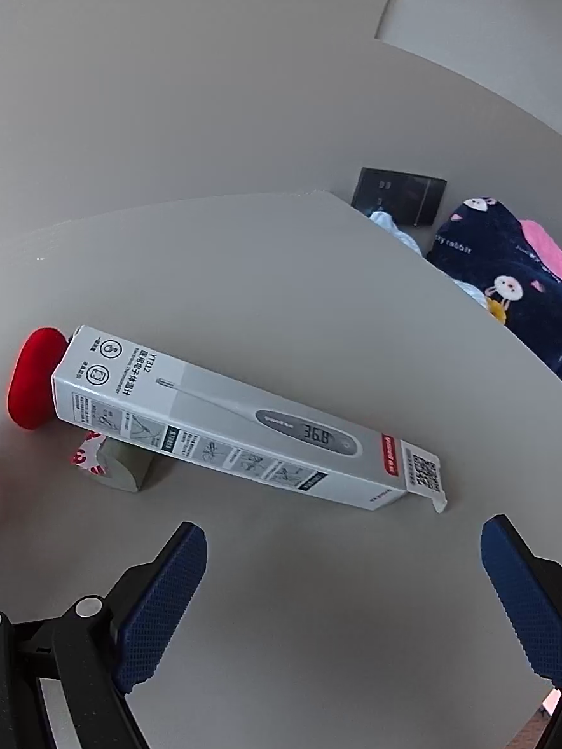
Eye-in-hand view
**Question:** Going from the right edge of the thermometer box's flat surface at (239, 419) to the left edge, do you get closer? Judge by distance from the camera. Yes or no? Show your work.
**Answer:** Normal (right, down, forward): (0.41, -0.58, -0.70)
Result: yes

